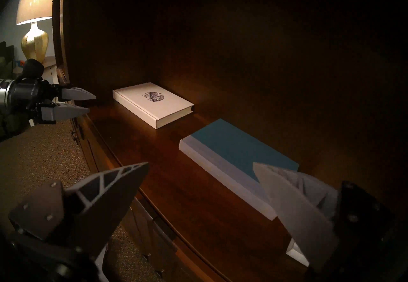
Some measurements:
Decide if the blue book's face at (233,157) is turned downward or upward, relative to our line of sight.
upward
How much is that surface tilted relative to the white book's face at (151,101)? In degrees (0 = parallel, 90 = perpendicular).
0°
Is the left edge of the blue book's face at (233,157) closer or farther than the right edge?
closer
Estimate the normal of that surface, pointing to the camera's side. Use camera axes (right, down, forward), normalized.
x=0.17, y=-0.75, z=-0.64
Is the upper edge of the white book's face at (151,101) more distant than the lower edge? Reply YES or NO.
YES
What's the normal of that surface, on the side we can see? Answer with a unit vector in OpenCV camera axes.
x=0.17, y=-0.75, z=-0.64
